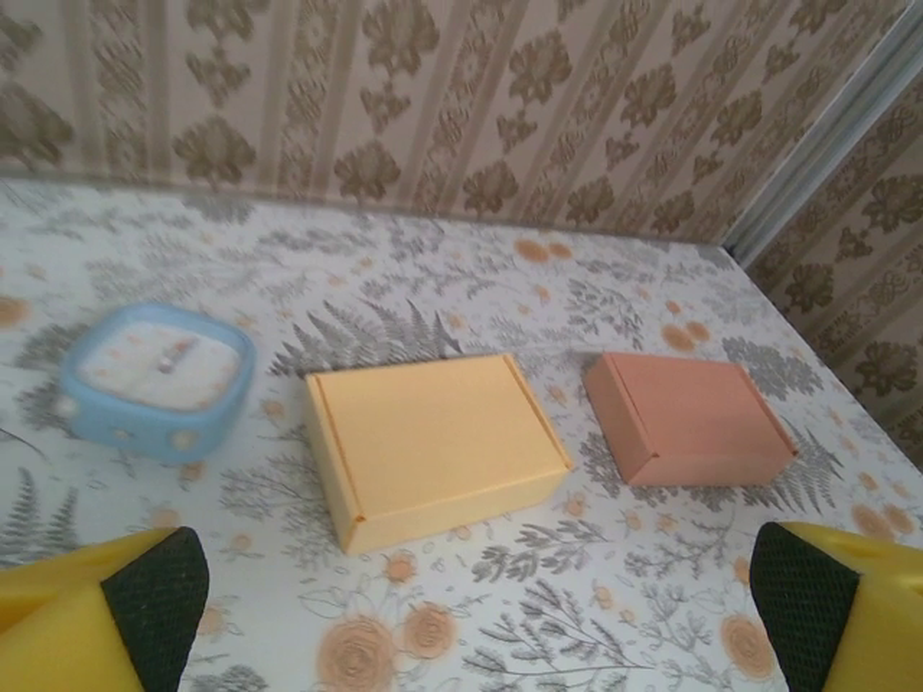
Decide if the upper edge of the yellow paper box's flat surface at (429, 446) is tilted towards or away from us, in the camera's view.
Away
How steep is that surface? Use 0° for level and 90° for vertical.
1 degree
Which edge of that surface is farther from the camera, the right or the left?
Right
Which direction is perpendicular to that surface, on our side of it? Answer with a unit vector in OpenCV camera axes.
(0.32, -0.65, -0.69)
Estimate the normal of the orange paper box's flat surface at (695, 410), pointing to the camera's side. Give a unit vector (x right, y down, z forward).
(0.32, -0.66, -0.68)
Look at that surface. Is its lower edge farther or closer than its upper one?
Closer
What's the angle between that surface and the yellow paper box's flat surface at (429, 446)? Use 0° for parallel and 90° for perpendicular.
1 degree
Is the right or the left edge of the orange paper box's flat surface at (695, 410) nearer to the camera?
Left
